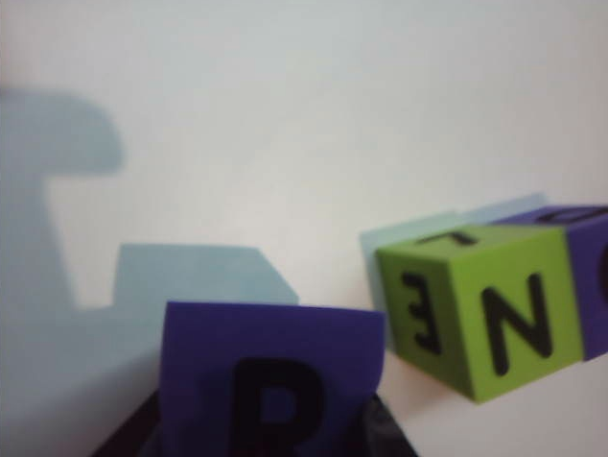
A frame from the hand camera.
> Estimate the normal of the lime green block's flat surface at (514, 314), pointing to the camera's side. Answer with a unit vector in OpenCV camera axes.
[0.31, 0.02, -0.95]
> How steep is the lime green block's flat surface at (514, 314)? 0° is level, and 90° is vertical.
1°
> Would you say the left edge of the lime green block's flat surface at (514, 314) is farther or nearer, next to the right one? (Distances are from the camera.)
Nearer
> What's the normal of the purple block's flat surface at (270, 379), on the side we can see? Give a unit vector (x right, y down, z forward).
[0.08, -0.23, -0.97]
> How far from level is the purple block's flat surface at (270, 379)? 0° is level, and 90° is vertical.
20°
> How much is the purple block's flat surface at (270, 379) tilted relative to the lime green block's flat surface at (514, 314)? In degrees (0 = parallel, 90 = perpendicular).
19°
